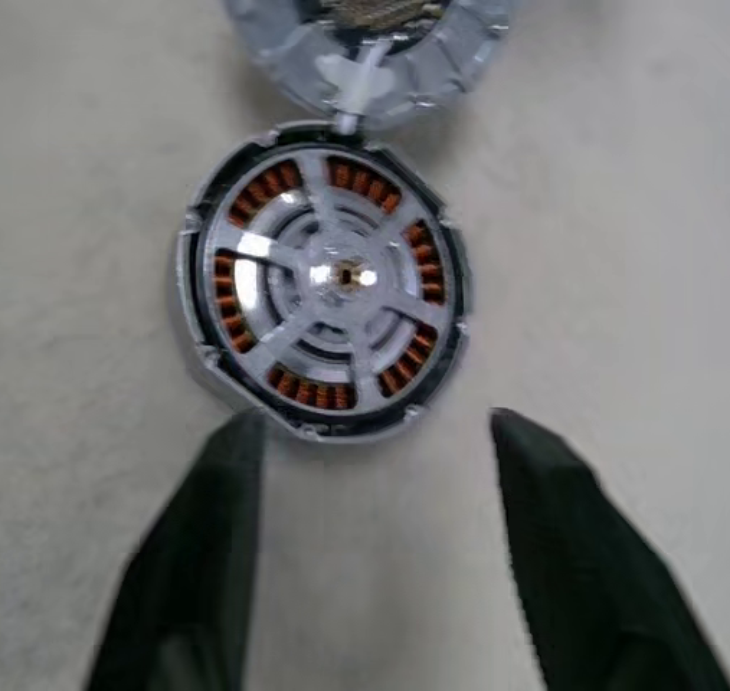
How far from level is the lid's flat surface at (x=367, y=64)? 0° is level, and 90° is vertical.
18 deg
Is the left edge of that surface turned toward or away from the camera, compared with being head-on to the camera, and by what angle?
toward by 26 deg
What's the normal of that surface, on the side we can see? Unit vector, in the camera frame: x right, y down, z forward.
[0.43, 0.18, -0.89]
